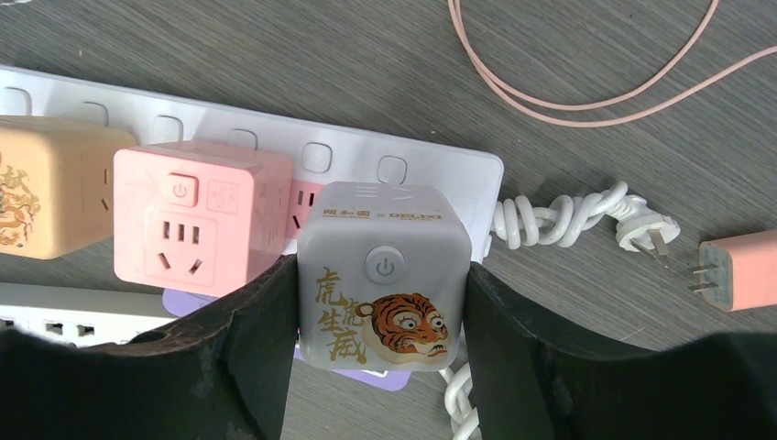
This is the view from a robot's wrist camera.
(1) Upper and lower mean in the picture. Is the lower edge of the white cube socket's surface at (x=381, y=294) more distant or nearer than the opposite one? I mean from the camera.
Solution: more distant
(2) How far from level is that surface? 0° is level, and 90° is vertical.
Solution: 3°
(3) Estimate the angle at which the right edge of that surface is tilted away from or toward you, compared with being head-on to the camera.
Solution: toward by 1°
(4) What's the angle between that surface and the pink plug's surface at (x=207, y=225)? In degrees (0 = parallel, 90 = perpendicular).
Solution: 4°
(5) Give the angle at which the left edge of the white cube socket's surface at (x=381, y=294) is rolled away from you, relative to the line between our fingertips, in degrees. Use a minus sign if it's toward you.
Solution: -1
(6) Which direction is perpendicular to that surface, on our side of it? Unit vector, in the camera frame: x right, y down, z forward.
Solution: (0.01, 0.18, -0.98)
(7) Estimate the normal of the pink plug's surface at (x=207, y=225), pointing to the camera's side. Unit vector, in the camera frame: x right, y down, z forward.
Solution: (-0.02, 0.24, -0.97)
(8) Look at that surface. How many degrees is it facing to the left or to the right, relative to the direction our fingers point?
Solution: left by 1°
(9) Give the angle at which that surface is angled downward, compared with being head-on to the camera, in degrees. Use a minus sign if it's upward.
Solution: 16
